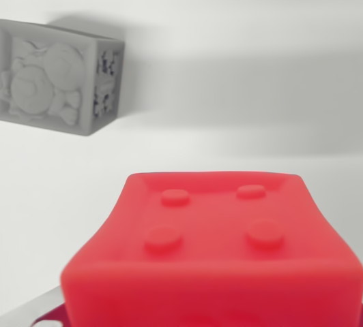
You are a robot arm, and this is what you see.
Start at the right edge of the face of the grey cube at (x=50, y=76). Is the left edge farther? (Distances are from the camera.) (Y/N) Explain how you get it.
Normal (right, down, forward): [-0.16, 0.27, -0.95]
Result: Y
